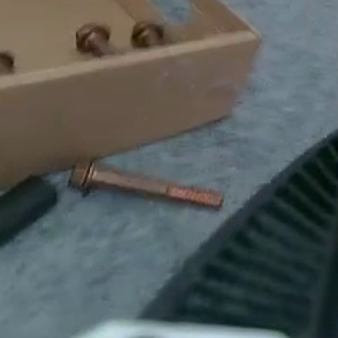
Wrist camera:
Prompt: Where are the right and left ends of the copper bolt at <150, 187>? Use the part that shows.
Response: <222, 201> and <72, 171>

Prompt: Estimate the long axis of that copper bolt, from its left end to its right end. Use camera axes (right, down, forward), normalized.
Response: x=0.96, y=0.26, z=0.12

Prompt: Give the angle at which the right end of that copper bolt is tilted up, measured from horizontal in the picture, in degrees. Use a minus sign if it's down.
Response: -11

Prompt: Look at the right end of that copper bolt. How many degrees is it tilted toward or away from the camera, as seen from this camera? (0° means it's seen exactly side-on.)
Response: 6° away

